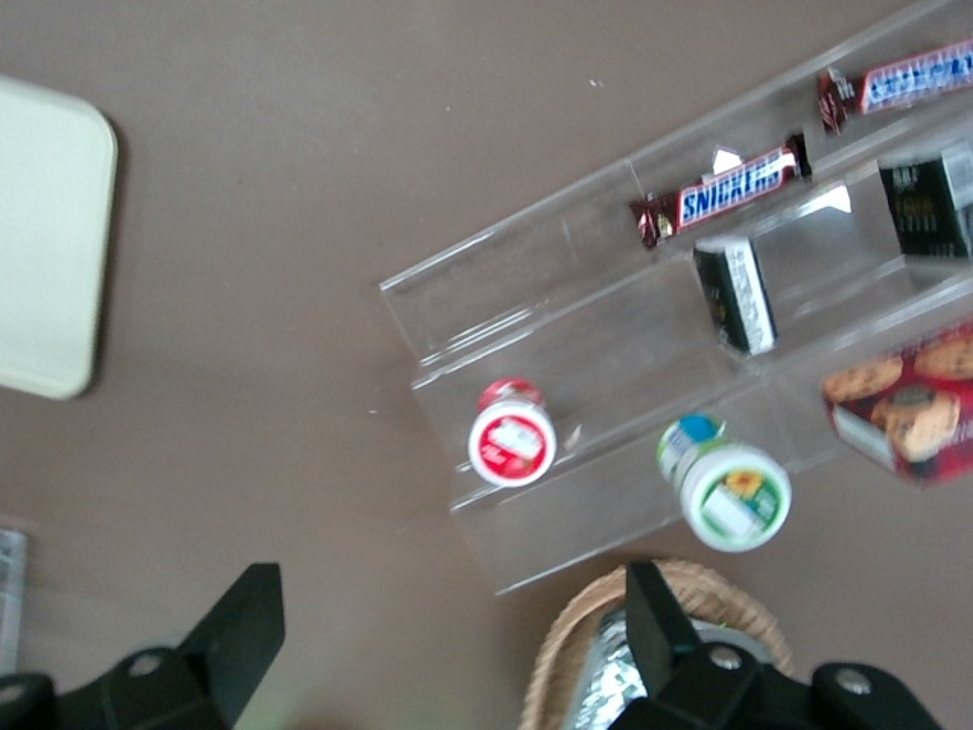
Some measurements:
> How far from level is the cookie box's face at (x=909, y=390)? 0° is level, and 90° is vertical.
88°.
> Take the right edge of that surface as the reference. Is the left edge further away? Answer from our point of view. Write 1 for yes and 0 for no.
1
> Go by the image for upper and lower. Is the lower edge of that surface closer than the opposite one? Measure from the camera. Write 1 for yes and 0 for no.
1
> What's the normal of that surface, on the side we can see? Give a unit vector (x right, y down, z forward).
(-0.46, -0.86, -0.22)
